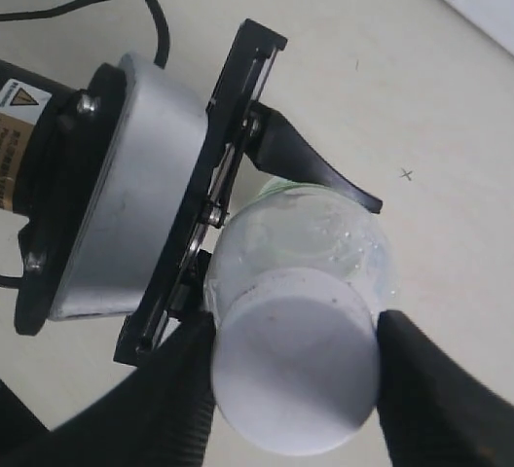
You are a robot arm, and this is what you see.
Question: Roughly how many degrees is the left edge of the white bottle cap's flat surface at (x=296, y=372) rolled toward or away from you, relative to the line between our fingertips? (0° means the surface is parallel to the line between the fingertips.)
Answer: away by 1 degree

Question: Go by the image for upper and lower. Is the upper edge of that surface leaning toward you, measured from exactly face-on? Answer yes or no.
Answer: yes

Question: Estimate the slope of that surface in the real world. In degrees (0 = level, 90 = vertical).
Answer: 9 degrees

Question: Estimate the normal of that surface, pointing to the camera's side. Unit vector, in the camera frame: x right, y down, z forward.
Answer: [-0.08, 0.17, -0.98]

